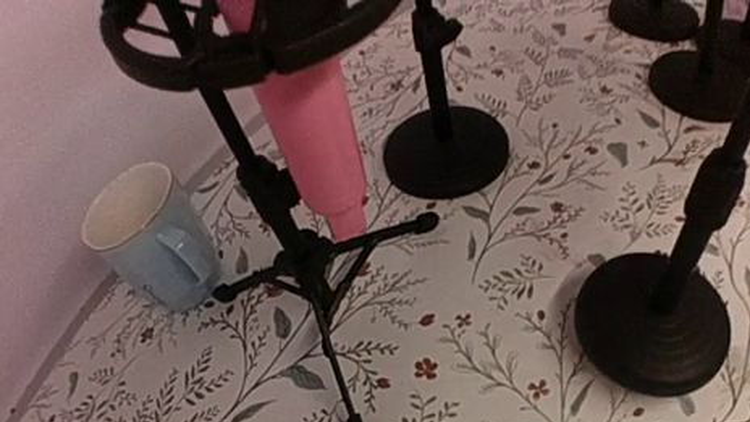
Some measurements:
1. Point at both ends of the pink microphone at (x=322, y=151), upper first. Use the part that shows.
(x=294, y=66) and (x=352, y=236)
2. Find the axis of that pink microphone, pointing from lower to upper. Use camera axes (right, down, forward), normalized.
(-0.17, -0.58, -0.79)
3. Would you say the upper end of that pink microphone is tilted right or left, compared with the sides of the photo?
Left.
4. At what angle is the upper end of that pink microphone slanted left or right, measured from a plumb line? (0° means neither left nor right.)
Right by 2 degrees.
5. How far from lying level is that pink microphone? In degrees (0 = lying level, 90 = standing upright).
83 degrees.
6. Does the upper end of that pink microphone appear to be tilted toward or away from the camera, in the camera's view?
Toward the camera.
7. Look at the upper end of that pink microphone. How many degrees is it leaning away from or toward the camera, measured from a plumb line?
Toward the camera by 7 degrees.
